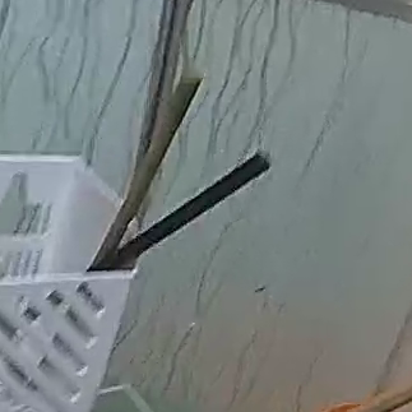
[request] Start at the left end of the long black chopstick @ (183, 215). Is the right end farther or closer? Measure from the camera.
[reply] closer
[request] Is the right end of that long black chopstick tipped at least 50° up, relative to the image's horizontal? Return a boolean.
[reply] false
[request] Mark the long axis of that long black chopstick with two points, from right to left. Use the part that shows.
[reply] (268, 158) and (98, 270)
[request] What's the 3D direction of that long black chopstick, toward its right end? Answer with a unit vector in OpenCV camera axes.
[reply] (0.79, -0.51, -0.33)
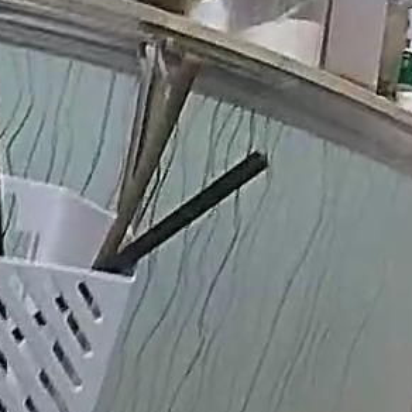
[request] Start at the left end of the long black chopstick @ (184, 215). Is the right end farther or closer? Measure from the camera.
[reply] closer
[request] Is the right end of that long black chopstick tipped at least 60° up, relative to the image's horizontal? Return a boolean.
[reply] false
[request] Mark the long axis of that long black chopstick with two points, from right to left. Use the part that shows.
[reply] (267, 155) and (100, 274)
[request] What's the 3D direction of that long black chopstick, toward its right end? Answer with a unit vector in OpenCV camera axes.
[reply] (0.81, -0.56, -0.15)
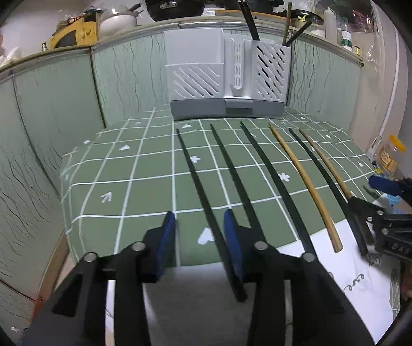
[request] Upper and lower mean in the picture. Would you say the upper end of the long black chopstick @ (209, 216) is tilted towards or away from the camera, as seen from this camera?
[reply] away
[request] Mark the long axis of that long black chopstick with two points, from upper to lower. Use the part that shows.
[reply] (176, 129) and (243, 301)
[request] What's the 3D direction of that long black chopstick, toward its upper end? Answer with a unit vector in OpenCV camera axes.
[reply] (-0.29, -0.62, 0.73)
